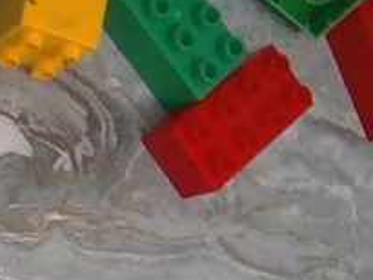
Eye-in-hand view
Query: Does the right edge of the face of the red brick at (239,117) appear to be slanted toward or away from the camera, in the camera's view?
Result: away
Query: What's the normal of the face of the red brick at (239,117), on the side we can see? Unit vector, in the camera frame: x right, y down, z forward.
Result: (0.63, -0.20, -0.75)
